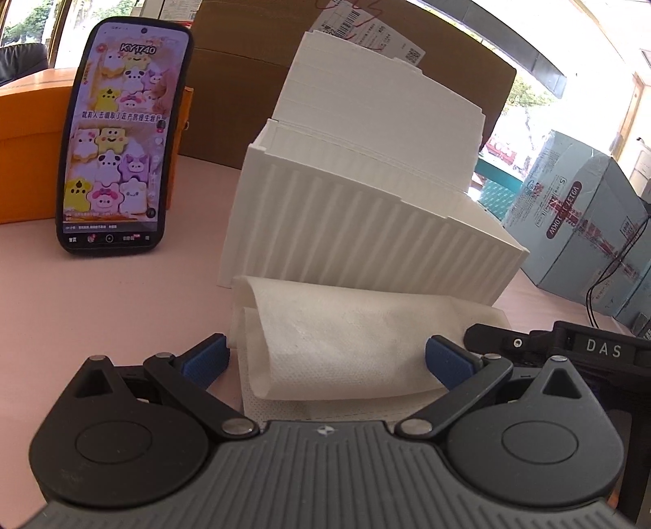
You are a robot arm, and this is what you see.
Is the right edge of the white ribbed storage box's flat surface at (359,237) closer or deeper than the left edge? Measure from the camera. Deeper
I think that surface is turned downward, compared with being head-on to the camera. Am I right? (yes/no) Yes
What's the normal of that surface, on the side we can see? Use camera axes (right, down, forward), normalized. x=0.07, y=0.62, z=-0.78
